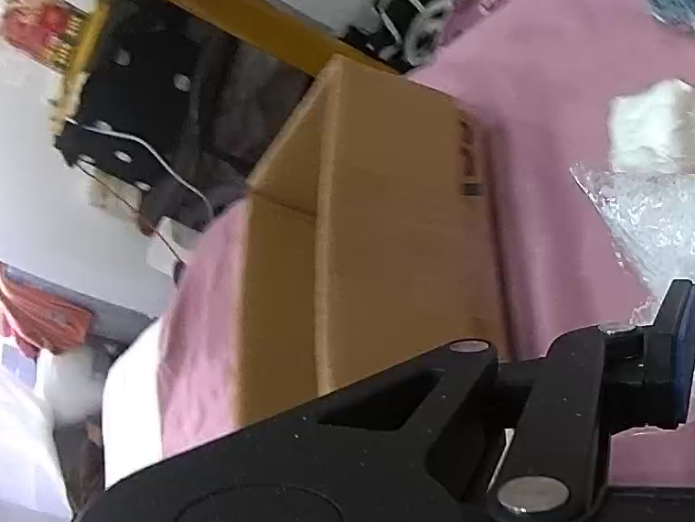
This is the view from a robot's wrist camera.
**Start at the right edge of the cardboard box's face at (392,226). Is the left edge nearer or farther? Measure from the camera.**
Nearer

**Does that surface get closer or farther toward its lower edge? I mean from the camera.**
Closer

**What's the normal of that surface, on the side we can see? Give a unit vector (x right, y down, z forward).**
(0.34, -0.43, -0.84)

